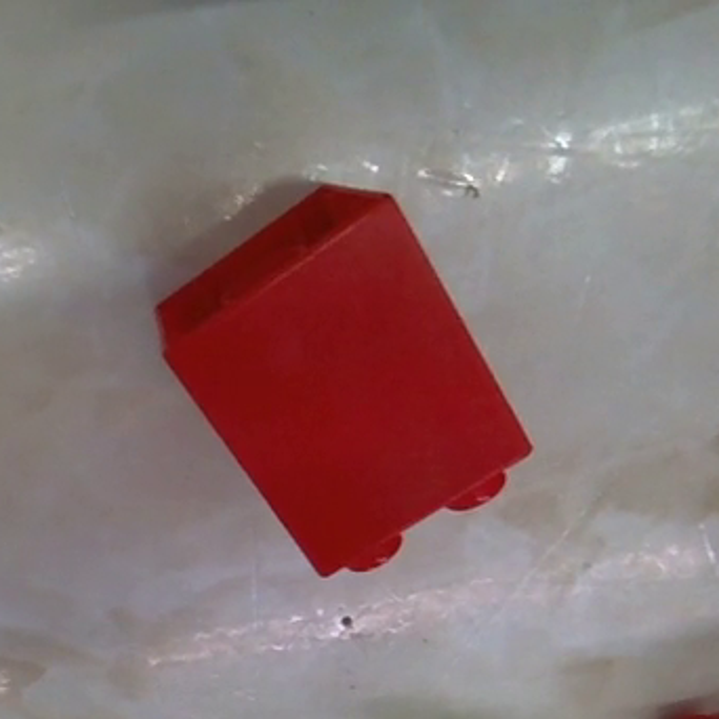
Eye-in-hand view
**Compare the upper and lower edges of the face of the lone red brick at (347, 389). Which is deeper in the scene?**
Lower

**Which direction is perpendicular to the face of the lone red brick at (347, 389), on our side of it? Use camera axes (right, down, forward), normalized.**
x=0.25, y=0.22, z=-0.94

